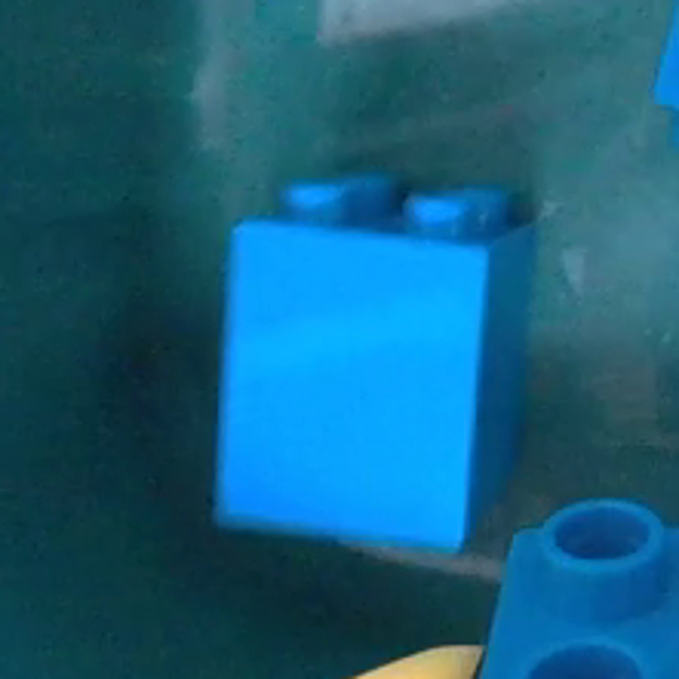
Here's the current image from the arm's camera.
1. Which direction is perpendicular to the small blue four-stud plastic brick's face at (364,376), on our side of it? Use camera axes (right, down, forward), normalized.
x=-0.31, y=0.18, z=-0.93
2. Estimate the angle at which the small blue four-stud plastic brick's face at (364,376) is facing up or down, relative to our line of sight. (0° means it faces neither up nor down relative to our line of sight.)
down by 13°
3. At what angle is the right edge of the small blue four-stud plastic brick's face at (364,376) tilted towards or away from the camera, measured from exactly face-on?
towards the camera by 17°
